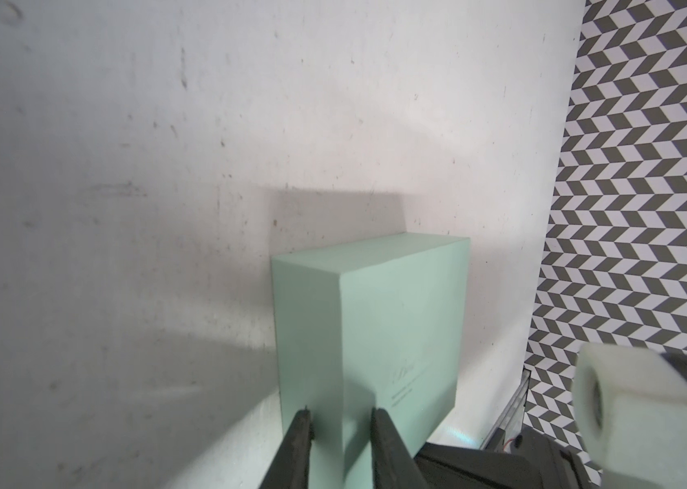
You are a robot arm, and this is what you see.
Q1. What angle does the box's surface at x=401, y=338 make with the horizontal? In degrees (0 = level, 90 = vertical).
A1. 2°

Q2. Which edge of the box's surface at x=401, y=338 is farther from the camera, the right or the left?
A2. right

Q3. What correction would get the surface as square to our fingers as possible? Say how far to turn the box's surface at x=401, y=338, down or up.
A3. turn it 12° down

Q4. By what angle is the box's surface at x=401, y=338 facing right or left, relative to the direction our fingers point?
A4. 42° right

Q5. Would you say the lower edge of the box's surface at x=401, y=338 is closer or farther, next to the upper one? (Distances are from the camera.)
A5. farther

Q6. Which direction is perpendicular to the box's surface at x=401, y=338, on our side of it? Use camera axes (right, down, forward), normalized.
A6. x=0.73, y=0.16, z=-0.67

